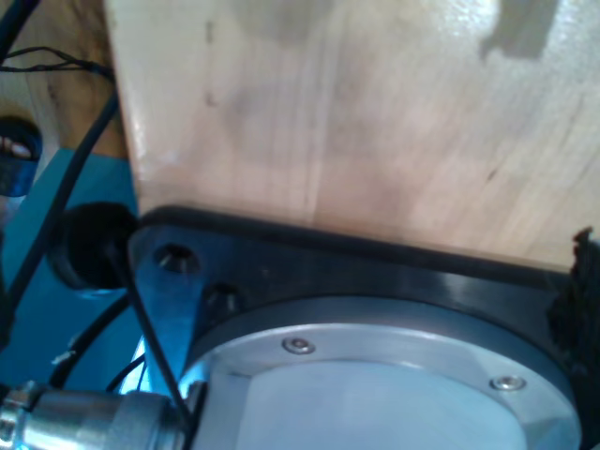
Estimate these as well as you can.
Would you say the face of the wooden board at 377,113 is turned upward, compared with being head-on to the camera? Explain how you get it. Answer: Normal (right, down, forward): (-0.13, 0.73, -0.68)
Result: no
